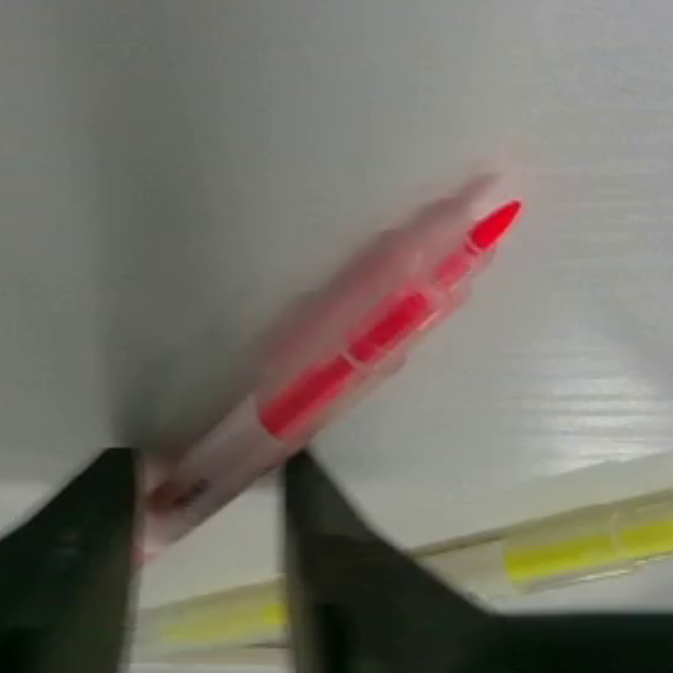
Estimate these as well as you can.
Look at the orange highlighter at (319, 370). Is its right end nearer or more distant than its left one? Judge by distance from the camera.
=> Nearer
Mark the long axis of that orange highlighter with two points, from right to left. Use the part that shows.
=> (507, 189) and (135, 546)
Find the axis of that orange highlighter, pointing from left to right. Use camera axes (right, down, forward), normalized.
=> [0.53, -0.53, -0.66]
